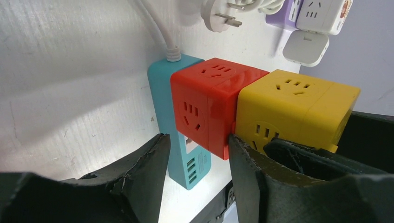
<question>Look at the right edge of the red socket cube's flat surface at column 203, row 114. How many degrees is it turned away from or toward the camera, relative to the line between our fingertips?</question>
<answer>toward the camera by 41 degrees</answer>
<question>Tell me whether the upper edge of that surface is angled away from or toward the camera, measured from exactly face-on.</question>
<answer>toward the camera</answer>
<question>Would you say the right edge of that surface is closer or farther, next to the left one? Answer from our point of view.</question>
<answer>closer</answer>
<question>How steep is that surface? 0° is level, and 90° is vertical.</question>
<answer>89 degrees</answer>
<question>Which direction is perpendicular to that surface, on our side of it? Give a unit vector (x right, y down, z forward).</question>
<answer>(-0.67, 0.40, -0.63)</answer>
